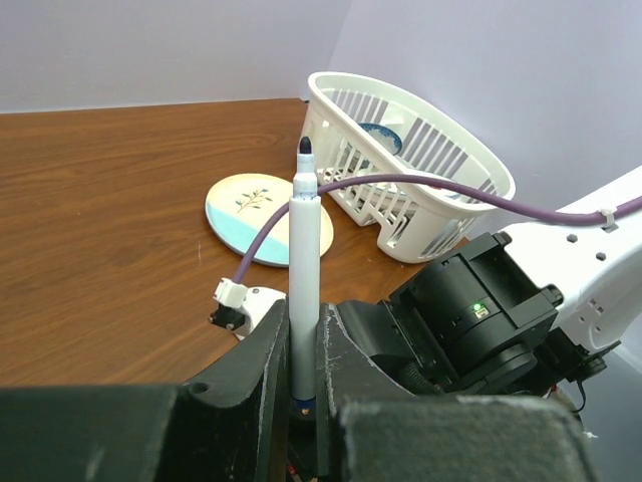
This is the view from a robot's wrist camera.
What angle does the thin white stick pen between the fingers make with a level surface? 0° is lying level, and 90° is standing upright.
58°

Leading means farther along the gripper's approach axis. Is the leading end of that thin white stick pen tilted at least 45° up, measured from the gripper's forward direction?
yes

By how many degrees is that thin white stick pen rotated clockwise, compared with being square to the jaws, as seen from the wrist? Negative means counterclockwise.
2

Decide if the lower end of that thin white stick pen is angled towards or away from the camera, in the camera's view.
away from the camera

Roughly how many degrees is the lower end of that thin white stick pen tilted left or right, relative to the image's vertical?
left by 1°

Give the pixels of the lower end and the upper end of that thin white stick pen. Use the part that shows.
(302, 400) and (307, 137)

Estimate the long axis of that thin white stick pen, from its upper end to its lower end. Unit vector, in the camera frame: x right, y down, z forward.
x=-0.03, y=0.96, z=0.27

